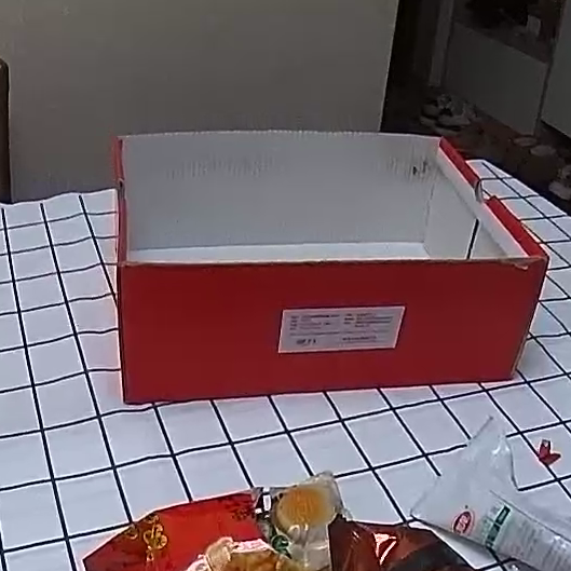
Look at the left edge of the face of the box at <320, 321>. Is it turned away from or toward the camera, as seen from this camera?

Toward

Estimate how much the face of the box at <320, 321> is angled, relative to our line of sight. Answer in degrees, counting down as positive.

39

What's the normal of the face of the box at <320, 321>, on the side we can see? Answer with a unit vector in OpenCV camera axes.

[0.18, 0.58, -0.79]

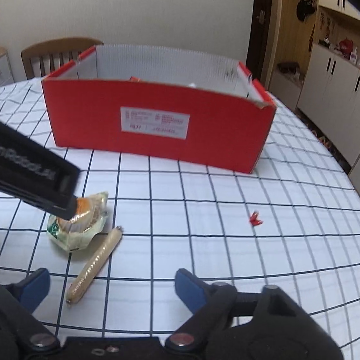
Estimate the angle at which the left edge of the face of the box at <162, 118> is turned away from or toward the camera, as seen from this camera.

Away by 7 degrees

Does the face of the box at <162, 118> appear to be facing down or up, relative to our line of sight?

Down

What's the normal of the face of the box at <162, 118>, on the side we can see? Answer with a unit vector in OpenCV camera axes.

[-0.07, 0.71, -0.70]

